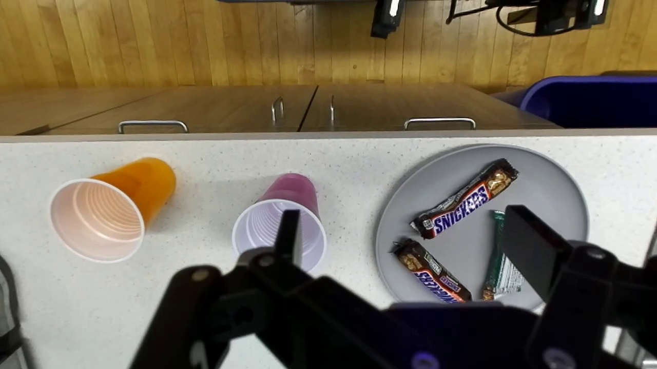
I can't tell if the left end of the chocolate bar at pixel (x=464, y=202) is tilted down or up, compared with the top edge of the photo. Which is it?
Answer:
down
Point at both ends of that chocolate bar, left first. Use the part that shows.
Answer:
(x=418, y=235) and (x=513, y=166)
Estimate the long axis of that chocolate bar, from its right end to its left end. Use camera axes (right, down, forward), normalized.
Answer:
x=-0.76, y=0.61, z=0.21
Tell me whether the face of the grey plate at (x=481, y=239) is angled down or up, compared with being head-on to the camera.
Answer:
down
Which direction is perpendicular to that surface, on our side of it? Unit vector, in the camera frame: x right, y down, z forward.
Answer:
x=-0.02, y=0.39, z=-0.92
